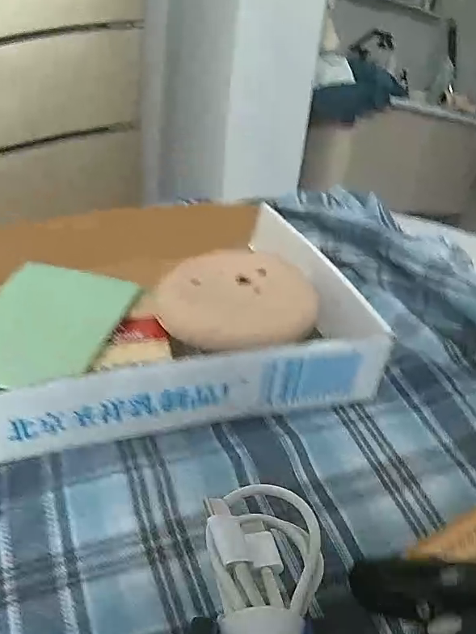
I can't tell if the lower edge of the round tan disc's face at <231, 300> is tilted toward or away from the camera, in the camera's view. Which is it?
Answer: Toward.
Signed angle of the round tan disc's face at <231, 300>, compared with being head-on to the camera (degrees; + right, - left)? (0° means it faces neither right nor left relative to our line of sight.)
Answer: 8
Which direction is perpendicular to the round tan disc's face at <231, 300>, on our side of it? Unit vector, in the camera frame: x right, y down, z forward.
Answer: [0.09, -0.80, -0.60]
